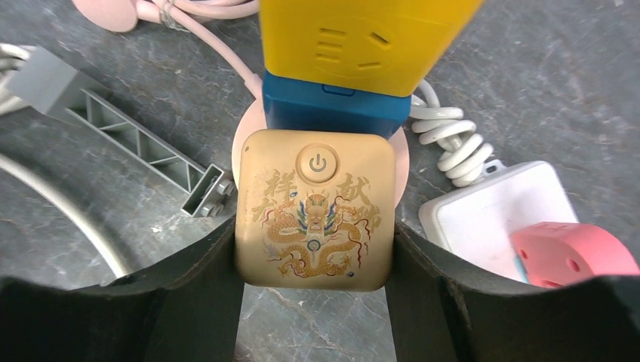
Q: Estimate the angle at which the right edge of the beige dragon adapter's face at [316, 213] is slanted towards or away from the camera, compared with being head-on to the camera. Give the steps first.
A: Normal (right, down, forward): [-0.01, -0.08, -1.00]
Result: Towards the camera by 1 degree.
